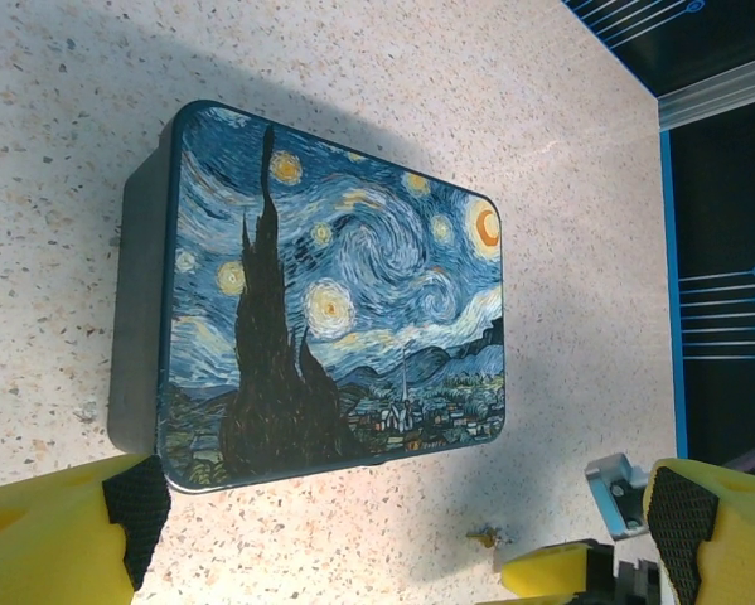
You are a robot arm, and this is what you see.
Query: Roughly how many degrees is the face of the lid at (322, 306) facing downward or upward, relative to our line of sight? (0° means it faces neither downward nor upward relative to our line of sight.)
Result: 5° up
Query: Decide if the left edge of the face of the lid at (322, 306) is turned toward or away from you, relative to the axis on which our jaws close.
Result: toward
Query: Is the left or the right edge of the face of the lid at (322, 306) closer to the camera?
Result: left
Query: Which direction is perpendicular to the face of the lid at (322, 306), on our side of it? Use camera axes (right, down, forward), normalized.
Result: (0.64, -0.09, -0.77)
